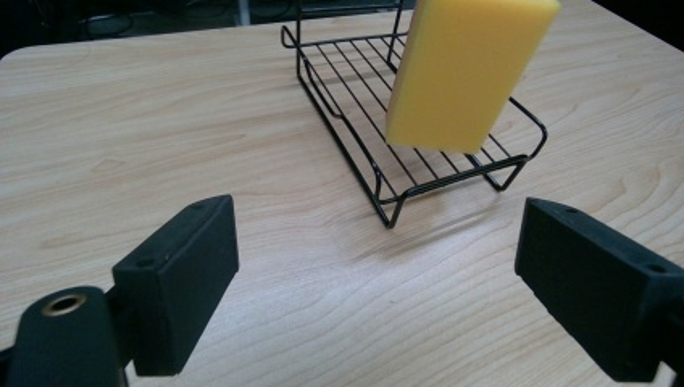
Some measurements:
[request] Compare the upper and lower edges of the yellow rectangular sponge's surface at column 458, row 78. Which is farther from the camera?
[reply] The lower edge
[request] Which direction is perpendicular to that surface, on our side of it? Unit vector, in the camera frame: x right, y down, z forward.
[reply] [-0.04, 0.76, -0.65]
